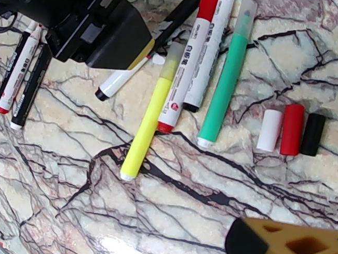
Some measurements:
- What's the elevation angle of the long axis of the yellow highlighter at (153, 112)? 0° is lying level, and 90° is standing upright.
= 0 degrees
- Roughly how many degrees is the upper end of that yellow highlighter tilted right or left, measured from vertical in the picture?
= Right by 21 degrees
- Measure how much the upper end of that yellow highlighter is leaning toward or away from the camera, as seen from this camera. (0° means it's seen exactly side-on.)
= Away by 3 degrees
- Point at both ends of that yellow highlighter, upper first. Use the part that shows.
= (178, 43) and (125, 180)
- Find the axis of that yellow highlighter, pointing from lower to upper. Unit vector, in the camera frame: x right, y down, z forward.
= x=0.35, y=-0.94, z=0.03
